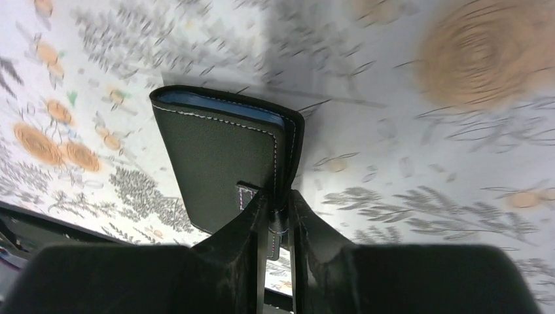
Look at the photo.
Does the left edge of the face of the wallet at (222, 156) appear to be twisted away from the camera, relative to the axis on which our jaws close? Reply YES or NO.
YES
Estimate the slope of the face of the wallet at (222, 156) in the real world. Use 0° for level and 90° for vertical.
7°
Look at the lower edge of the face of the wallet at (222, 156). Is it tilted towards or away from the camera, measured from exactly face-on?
away
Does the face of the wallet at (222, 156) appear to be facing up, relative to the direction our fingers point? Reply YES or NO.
YES
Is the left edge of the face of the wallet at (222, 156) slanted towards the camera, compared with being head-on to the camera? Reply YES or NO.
NO
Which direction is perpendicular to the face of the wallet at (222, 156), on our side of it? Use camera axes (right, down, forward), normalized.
[-0.39, 0.55, -0.74]
